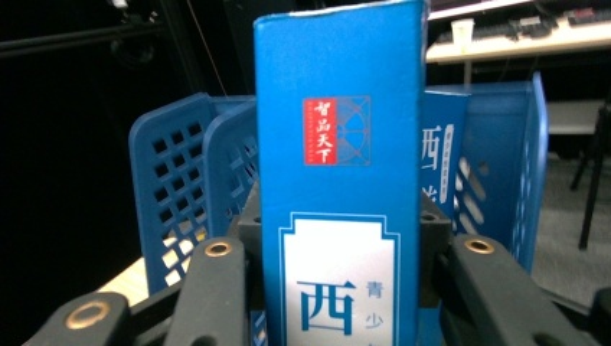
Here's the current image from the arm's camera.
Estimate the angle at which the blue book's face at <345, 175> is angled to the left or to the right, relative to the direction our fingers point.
11° left
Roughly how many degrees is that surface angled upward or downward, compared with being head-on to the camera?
8° down
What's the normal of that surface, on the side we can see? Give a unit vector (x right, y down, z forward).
x=-0.18, y=0.13, z=-0.98
